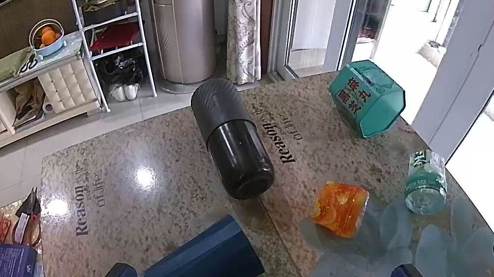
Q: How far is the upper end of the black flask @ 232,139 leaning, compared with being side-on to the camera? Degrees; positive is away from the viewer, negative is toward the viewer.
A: 37
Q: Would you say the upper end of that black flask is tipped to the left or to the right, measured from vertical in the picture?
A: left
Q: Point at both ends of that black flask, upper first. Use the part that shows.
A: 206,81 and 257,197
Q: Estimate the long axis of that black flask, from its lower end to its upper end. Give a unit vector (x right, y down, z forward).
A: x=-0.35, y=-0.75, z=0.56
